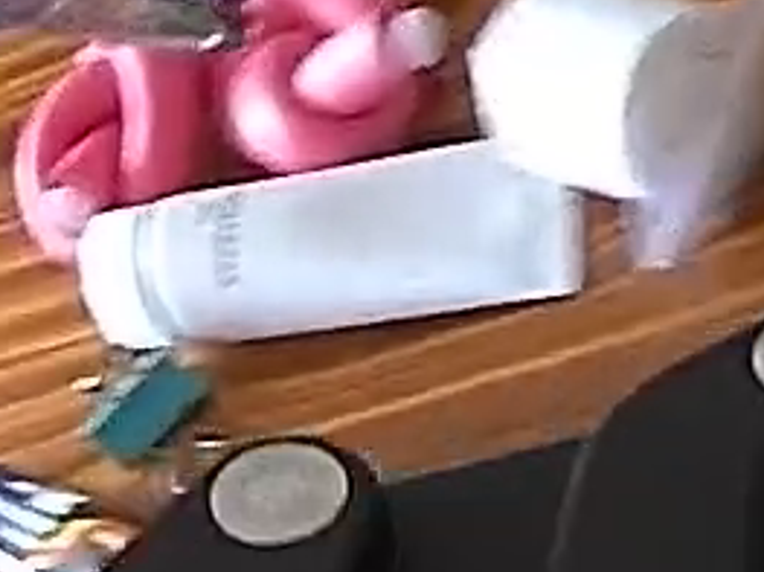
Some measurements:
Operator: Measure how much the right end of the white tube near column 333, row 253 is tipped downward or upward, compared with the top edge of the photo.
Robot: 10° up
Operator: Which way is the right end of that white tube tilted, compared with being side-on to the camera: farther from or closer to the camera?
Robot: closer
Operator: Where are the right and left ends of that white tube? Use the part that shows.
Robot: column 587, row 205 and column 80, row 292
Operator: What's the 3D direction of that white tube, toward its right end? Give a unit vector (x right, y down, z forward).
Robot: [0.95, -0.20, -0.23]
